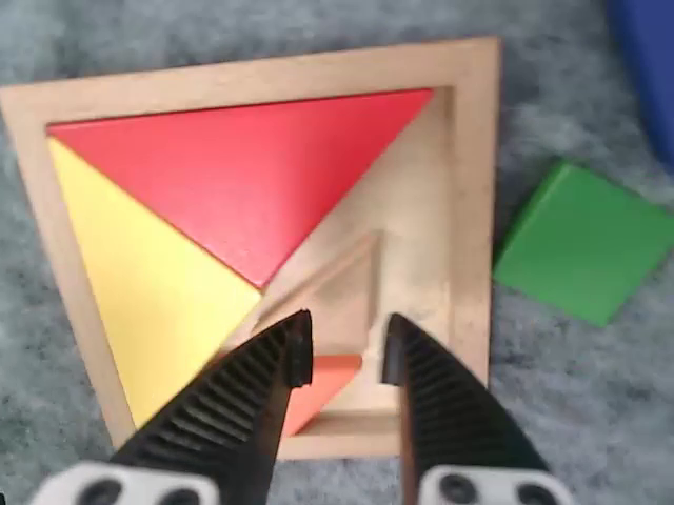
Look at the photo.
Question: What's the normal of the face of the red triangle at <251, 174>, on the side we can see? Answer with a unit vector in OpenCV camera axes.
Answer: (-0.08, 0.37, -0.93)

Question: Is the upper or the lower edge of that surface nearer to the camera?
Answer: upper

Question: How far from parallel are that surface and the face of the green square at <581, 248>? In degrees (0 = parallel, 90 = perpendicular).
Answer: 2 degrees

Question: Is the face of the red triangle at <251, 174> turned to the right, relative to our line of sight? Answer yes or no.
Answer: no

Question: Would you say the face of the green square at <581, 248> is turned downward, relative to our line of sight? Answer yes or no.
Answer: yes

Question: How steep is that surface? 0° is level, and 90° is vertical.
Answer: 1 degree

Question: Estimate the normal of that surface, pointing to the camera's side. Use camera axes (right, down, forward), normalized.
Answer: (-0.11, 0.39, -0.91)

